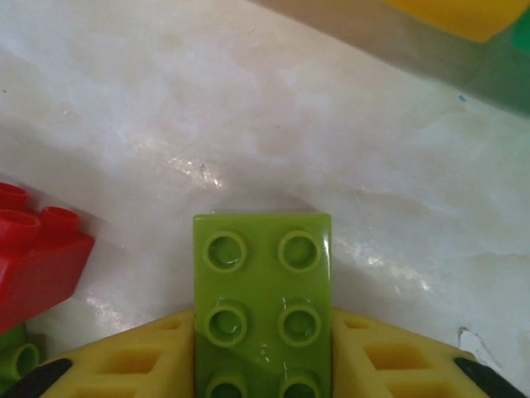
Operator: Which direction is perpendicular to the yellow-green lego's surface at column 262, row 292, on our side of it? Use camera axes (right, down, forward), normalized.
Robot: (0.00, 0.02, -1.00)
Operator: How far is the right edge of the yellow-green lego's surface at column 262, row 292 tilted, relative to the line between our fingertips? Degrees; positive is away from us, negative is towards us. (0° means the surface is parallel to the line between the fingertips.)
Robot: -1
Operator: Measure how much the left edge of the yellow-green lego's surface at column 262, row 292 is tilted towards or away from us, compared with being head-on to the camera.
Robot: 1 degree away from us
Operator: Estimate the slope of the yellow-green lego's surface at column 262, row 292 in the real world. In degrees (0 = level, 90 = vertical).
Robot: 0 degrees
